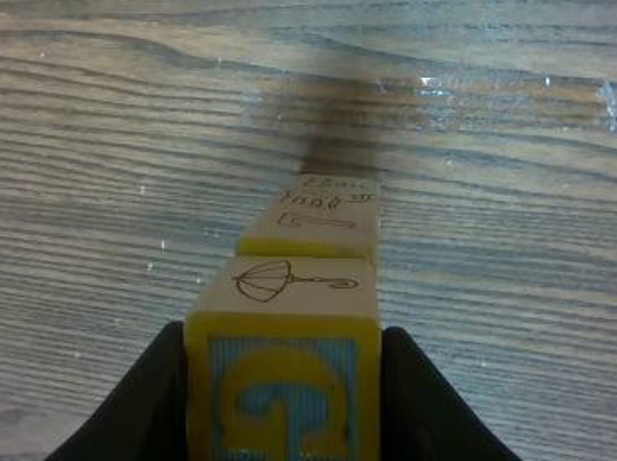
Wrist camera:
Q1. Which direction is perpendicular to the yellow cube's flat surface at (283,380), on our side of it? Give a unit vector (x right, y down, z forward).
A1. x=-0.08, y=0.10, z=-0.99

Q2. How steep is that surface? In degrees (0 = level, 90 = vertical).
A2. 8 deg

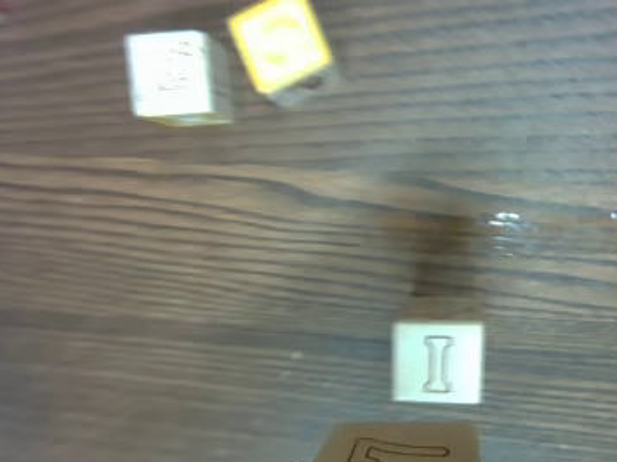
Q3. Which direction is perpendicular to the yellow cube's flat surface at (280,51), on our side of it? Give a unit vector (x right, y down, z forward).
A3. x=-0.25, y=0.03, z=-0.97

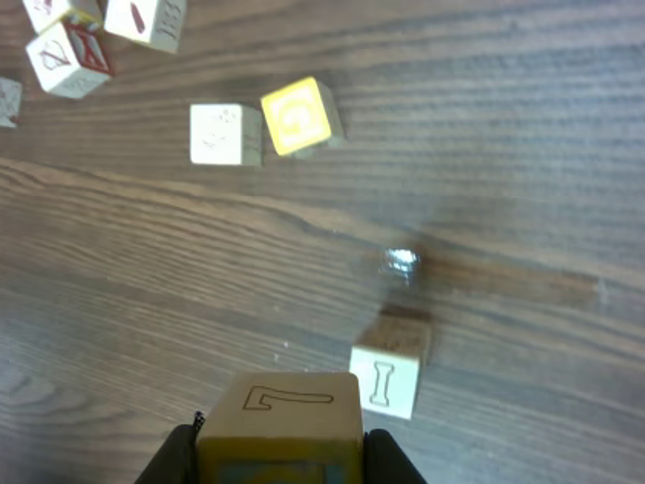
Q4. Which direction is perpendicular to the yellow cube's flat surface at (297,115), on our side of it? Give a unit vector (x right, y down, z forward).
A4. x=-0.28, y=0.10, z=-0.96

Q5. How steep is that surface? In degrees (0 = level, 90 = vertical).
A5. 1 deg

